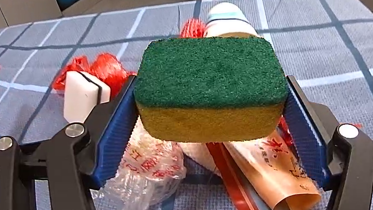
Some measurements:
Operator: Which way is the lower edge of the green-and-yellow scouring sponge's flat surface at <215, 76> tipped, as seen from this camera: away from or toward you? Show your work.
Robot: Normal (right, down, forward): [-0.05, -0.67, -0.74]
Result: Toward me.
